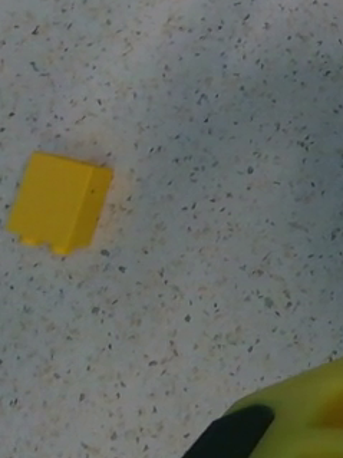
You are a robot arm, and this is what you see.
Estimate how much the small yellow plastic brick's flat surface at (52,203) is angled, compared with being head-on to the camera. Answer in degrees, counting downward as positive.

-3

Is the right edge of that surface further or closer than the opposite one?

Closer.

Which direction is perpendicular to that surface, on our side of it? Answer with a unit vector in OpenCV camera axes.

[-0.49, 0.01, -0.87]

